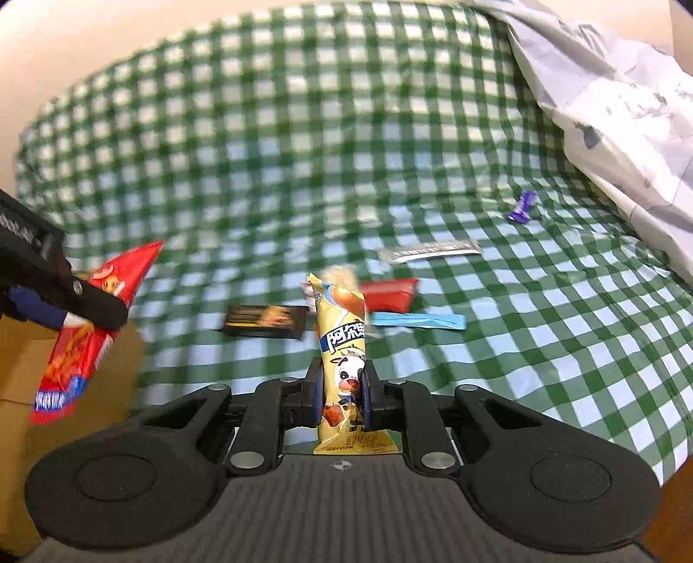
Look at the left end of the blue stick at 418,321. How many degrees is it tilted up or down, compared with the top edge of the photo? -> up by 3 deg
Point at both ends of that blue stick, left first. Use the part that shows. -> 369,318 and 466,323
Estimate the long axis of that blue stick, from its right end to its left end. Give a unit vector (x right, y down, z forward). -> x=-0.99, y=-0.04, z=0.16
